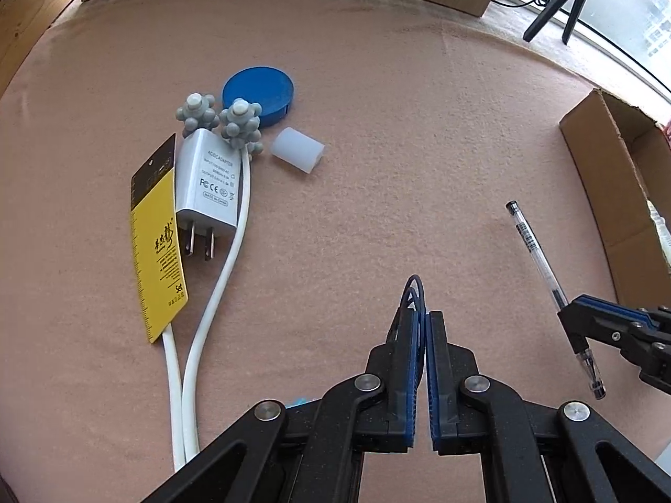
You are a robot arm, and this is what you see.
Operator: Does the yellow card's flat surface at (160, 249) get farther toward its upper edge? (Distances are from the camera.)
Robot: yes
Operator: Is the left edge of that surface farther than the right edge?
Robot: yes
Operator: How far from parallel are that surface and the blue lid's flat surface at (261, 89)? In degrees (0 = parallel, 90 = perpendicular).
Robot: 39°
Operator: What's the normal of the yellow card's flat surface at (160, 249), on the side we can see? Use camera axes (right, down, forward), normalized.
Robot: x=-0.49, y=-0.09, z=-0.87
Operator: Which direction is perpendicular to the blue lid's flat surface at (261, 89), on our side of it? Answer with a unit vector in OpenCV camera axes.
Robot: x=0.15, y=-0.30, z=-0.94
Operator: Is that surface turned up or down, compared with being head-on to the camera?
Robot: up
